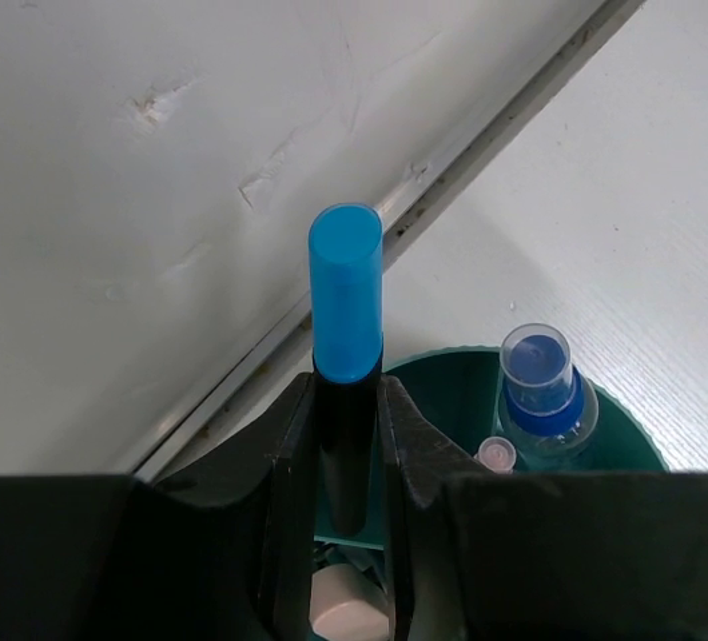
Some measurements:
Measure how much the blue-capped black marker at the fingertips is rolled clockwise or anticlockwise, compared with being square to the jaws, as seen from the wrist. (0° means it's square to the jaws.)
2 deg clockwise

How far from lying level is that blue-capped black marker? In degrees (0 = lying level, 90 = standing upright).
45 deg

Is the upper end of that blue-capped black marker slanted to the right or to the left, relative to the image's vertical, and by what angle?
0 deg

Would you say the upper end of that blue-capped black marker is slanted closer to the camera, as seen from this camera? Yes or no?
Yes

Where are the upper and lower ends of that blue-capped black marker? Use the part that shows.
(346, 204) and (345, 534)

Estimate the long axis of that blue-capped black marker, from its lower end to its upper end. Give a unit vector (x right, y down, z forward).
[0.01, -0.76, -0.65]

